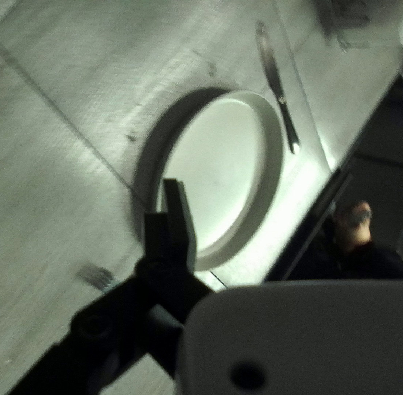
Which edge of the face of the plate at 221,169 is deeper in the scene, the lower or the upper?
The lower edge
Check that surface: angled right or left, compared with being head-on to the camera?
Right
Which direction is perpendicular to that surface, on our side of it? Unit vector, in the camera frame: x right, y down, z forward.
x=0.72, y=0.30, z=-0.62
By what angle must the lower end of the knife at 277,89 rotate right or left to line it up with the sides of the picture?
Turn it left by 17 degrees
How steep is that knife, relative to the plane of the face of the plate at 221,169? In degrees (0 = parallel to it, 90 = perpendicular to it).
1 degree
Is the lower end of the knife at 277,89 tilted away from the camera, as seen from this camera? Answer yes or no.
Yes
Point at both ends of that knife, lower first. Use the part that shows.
297,153 and 256,22
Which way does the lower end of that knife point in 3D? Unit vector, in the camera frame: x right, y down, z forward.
x=0.36, y=0.62, z=0.69
